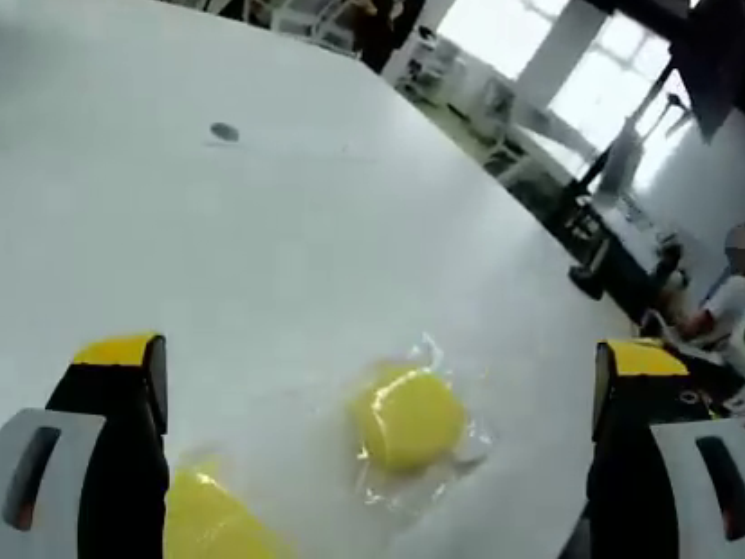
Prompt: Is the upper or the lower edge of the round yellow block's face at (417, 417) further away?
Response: The upper edge.

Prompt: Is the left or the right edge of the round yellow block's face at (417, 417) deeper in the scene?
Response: The right edge.

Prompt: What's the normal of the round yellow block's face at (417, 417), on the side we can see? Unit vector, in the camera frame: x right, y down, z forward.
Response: (0.50, -0.58, -0.64)

